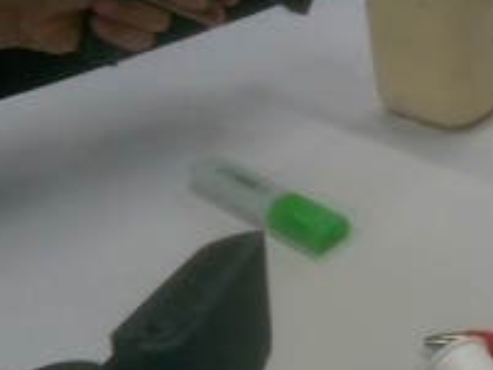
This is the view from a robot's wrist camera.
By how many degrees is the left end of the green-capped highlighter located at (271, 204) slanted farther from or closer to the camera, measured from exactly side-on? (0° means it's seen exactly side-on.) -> Farther from the camera by 50°
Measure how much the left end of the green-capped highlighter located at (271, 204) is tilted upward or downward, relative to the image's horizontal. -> Upward by 27°
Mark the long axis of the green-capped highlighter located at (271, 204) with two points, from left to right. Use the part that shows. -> (194, 164) and (343, 241)
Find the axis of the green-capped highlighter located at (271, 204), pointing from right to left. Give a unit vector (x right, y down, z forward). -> x=-0.55, y=-0.28, z=0.79
